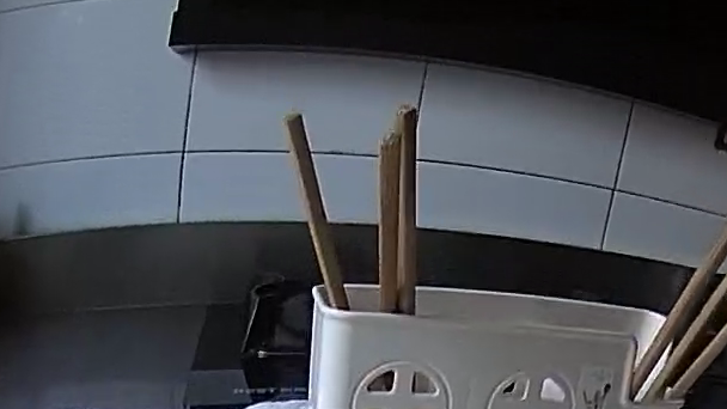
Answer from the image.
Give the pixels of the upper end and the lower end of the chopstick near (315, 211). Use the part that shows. (291, 112) and (341, 312)
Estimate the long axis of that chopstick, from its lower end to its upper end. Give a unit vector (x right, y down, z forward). [-0.19, -0.87, -0.45]
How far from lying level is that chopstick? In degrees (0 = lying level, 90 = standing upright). 61°
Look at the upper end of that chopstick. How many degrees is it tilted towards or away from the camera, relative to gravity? 23° towards
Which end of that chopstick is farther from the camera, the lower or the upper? lower
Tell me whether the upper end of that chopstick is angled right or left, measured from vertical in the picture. left
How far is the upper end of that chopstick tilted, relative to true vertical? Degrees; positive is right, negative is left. -19
